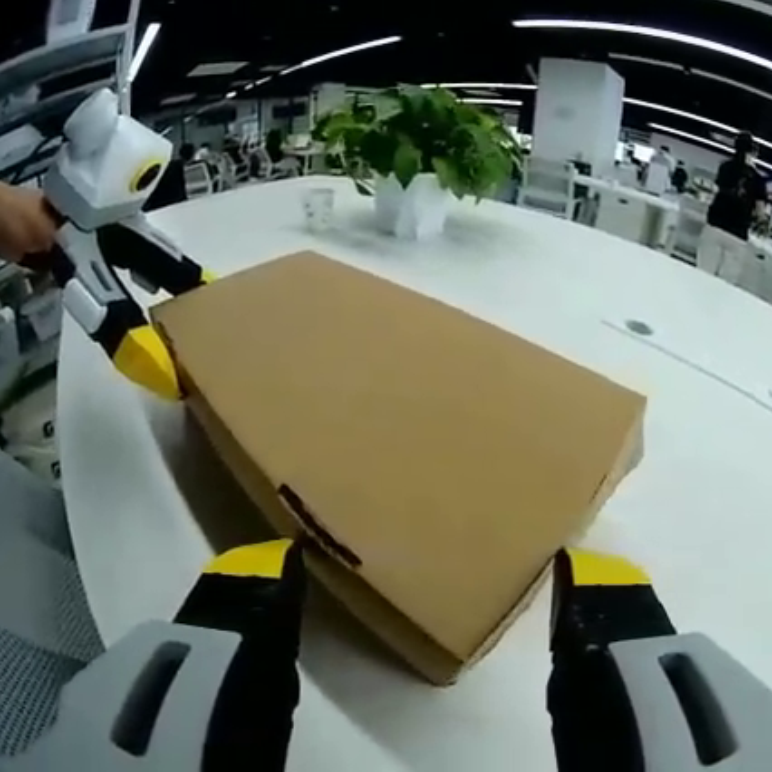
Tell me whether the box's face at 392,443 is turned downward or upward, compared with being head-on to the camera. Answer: Upward
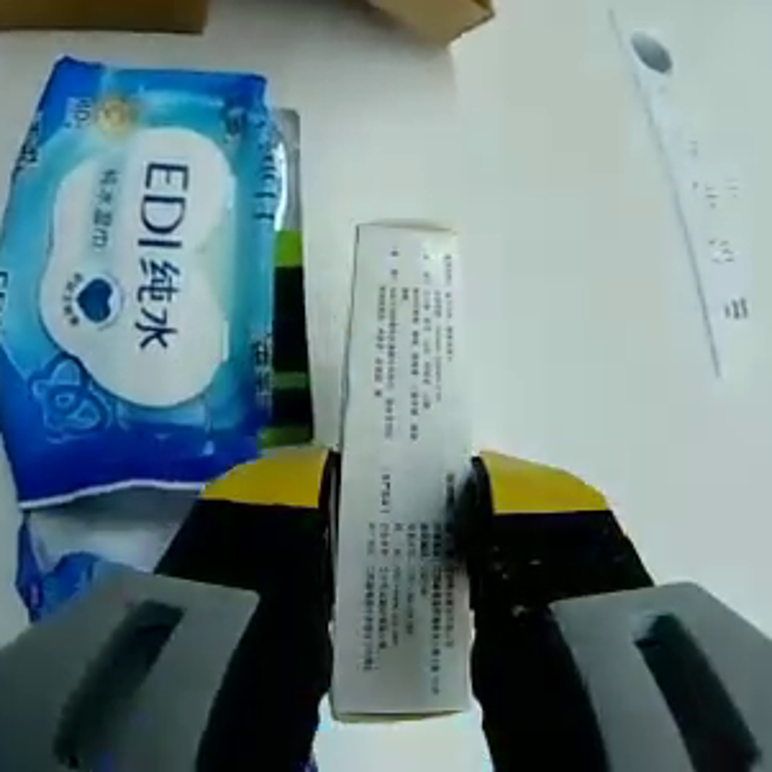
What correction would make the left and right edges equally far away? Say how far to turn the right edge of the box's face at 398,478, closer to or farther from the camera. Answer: Turn it 6 degrees closer to the camera
